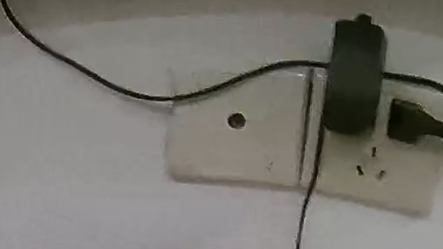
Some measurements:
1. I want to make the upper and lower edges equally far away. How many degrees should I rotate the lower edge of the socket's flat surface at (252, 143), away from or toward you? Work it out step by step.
Normal (right, down, forward): x=-0.24, y=-0.02, z=-0.97
Result: 0°.
